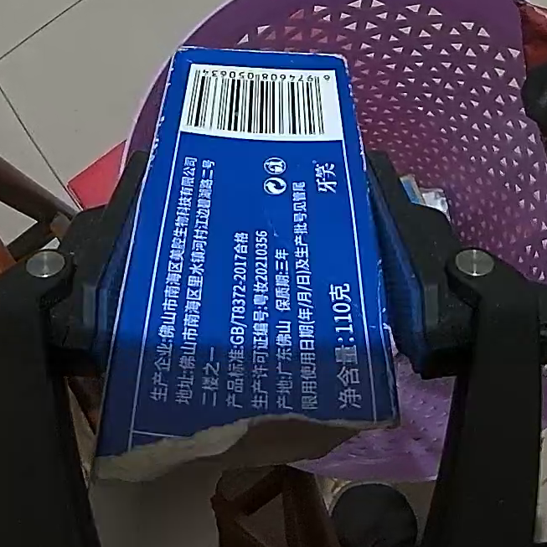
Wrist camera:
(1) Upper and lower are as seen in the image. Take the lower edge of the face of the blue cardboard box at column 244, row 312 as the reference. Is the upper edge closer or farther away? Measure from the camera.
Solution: Farther away
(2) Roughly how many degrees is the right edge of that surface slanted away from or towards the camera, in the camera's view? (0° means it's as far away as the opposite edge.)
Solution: Away by 3 deg
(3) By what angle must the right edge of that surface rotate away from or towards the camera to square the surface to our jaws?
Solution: Turn it towards the camera by 3 deg
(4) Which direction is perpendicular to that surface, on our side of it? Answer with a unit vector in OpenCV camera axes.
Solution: (0.08, -0.53, -0.84)
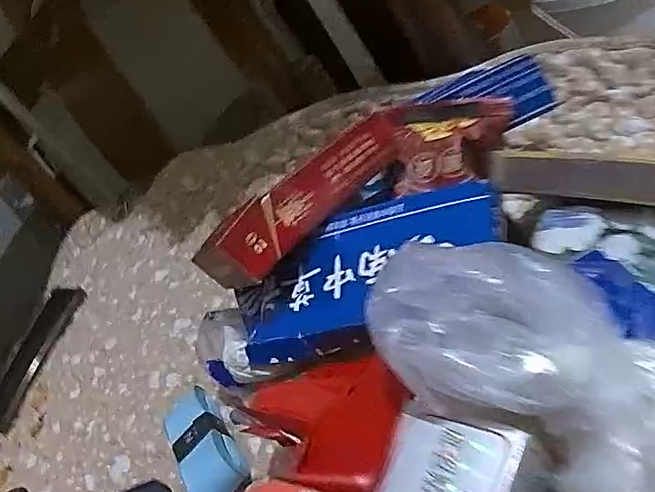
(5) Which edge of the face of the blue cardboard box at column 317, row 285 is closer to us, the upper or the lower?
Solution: Lower
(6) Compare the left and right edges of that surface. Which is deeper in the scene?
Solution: Left
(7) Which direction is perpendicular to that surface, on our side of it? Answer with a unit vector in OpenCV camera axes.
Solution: (-0.56, -0.45, -0.69)
